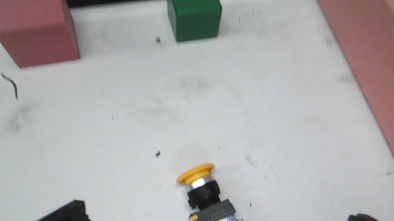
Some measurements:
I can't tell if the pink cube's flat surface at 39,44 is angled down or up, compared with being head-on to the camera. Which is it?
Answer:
Down.
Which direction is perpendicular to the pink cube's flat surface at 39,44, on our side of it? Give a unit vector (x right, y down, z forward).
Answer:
(0.24, 0.88, -0.41)
